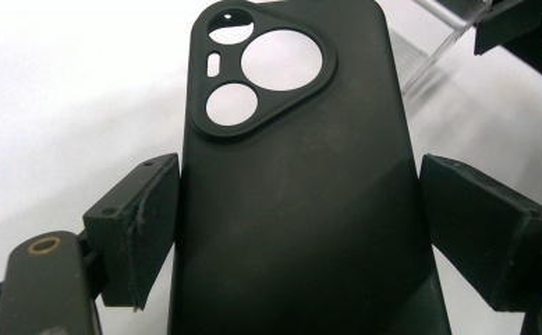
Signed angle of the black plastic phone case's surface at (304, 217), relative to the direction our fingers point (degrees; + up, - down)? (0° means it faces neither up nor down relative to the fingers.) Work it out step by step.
Normal (right, down, forward): [-0.08, -0.30, -0.95]
Fingers: [-0.01, -0.32, 0.95]
Result: 36

